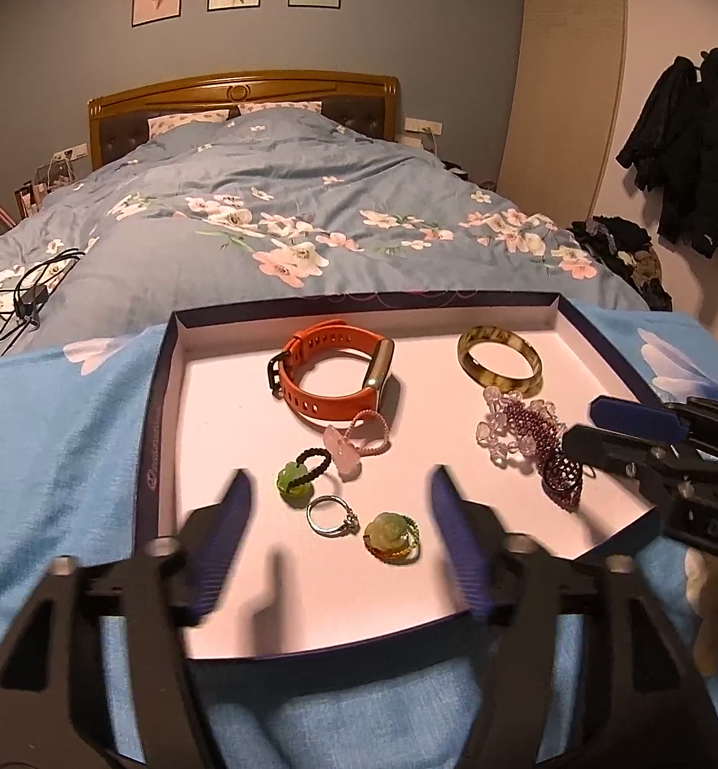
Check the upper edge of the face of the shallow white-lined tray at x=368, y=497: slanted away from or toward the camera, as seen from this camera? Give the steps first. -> Normal (right, down, forward): (0.10, -0.71, -0.70)
Result: Away
